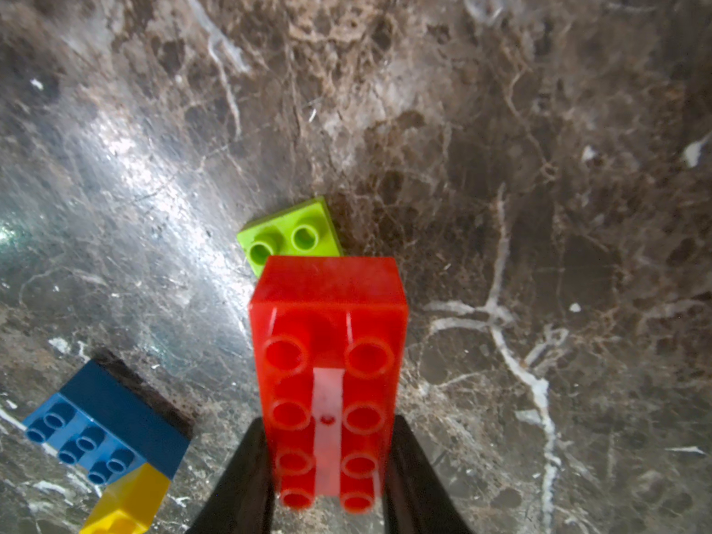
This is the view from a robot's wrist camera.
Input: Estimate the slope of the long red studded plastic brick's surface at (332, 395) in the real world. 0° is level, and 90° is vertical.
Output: 2 degrees
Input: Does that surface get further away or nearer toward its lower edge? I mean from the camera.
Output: further away
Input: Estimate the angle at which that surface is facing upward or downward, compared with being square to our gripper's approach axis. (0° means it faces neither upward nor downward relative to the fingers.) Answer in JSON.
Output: {"direction": "up", "degrees": 1}
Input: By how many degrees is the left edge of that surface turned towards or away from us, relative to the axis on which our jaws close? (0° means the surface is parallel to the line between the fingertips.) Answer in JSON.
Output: {"direction": "away", "degrees": 2}
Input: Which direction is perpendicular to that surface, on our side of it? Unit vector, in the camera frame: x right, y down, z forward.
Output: x=0.04, y=0.46, z=-0.89
